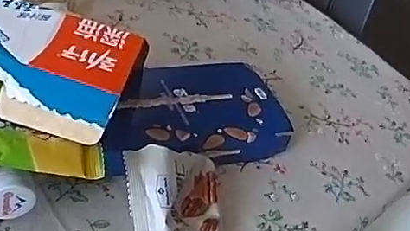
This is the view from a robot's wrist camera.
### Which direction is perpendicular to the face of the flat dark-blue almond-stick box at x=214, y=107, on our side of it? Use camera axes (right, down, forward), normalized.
(0.30, -0.73, -0.61)

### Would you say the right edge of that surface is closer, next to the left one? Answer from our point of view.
No.

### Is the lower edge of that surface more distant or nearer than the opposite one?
Nearer.

